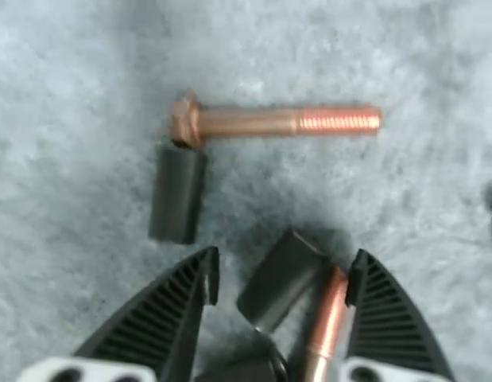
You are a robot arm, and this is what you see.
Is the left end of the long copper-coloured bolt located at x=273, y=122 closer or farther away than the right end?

Farther away

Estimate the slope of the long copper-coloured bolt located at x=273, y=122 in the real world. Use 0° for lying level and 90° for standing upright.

3 degrees

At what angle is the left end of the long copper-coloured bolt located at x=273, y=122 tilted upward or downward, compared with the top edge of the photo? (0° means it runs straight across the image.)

2 degrees downward

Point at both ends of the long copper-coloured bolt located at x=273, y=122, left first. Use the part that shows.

x=170, y=125 and x=380, y=119

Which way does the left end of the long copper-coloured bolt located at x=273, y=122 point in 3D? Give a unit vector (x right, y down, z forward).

(-0.98, -0.01, 0.21)

